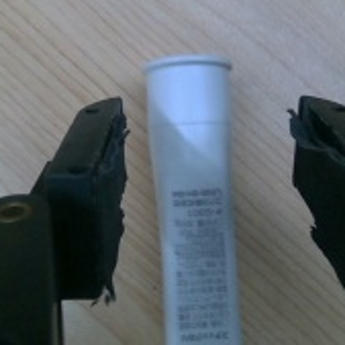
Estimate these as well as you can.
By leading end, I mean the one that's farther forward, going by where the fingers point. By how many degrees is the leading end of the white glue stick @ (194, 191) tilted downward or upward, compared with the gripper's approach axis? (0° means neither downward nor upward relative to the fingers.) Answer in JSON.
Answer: {"direction": "up", "degrees": 65}
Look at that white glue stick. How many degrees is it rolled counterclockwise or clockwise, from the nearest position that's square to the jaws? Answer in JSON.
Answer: {"direction": "CCW", "degrees": 5}
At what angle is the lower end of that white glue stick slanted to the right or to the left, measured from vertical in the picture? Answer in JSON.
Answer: {"direction": "right", "degrees": 5}
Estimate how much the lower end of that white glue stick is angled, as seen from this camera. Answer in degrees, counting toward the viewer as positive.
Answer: -5
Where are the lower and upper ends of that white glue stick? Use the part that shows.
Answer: (207, 344) and (184, 56)
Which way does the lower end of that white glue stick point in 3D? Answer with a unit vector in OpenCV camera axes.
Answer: (0.08, 1.00, 0.04)
